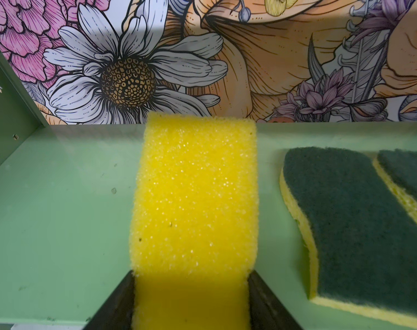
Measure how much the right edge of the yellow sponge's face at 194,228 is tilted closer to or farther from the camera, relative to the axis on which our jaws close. 1° closer
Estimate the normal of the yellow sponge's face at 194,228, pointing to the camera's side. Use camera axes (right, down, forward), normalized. x=0.07, y=-0.34, z=-0.94
